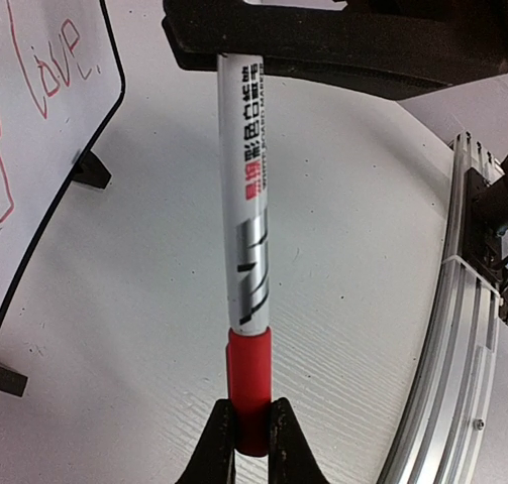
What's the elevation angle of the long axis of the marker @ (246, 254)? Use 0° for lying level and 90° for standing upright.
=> 38°.
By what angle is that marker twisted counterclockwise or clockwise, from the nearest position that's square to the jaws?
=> 1° CCW.
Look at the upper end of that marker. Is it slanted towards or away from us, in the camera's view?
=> Towards.
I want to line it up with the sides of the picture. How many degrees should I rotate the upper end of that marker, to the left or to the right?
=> Turn it 2° right.
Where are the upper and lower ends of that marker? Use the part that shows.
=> (240, 53) and (254, 456)
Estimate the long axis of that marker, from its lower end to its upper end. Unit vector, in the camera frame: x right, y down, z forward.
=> x=-0.03, y=-0.98, z=-0.22
